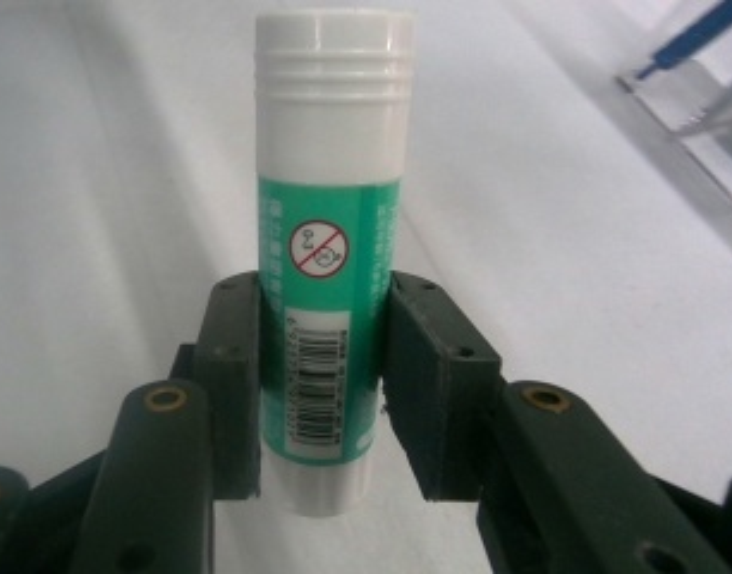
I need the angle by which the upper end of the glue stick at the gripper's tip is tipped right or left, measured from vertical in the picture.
Right by 4°
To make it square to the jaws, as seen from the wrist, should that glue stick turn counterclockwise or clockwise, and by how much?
Turn it counterclockwise by 1°
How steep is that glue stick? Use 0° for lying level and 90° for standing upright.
48°
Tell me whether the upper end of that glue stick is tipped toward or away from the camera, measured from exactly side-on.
Toward
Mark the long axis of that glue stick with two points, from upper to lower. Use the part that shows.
343,10 and 308,515
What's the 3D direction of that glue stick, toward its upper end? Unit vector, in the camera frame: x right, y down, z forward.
x=0.09, y=-0.93, z=-0.34
